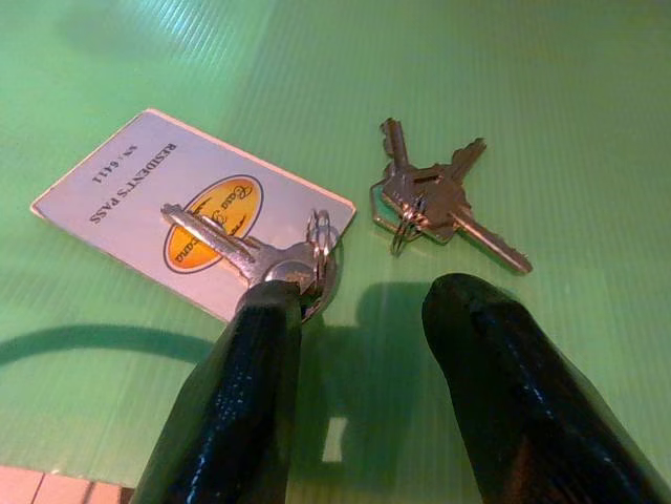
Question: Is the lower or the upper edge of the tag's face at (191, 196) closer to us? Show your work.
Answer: Normal (right, down, forward): [0.08, -0.54, -0.84]
Result: lower

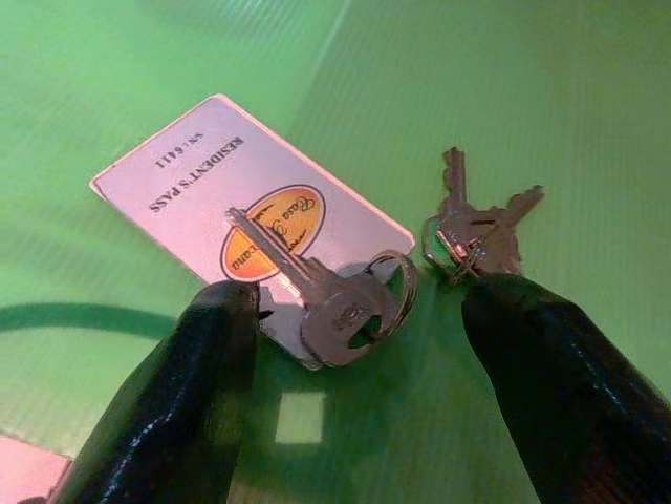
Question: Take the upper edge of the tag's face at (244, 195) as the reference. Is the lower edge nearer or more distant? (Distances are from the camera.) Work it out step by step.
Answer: Normal (right, down, forward): [0.19, -0.46, -0.87]
Result: nearer

